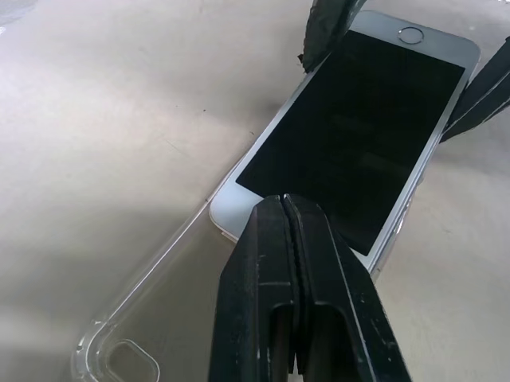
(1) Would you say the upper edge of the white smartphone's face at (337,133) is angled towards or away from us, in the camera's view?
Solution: away from us
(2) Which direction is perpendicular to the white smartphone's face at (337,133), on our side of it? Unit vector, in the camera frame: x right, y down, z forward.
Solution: [-0.15, -0.41, -0.90]
